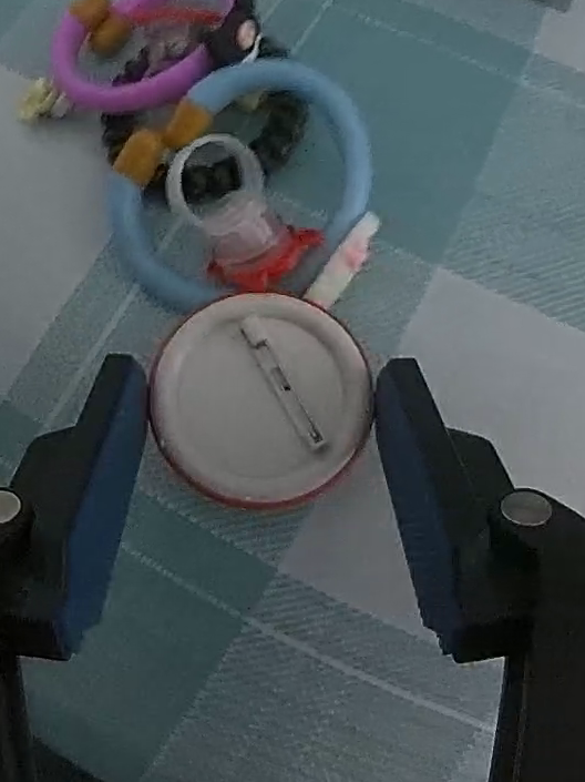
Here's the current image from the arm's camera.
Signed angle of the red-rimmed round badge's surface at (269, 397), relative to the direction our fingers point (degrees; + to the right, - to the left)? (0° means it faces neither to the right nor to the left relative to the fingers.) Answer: -1
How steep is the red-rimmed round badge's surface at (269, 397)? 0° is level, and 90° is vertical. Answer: 6 degrees
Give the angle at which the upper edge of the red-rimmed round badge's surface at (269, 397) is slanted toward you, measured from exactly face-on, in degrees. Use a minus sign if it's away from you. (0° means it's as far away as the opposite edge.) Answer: -6
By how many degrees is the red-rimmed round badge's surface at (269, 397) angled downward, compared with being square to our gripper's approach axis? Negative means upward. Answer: -37
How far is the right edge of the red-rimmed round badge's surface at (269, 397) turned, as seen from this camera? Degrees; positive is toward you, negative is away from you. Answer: 0
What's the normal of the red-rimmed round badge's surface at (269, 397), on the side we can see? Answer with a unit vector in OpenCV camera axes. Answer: [0.03, -0.11, -0.99]
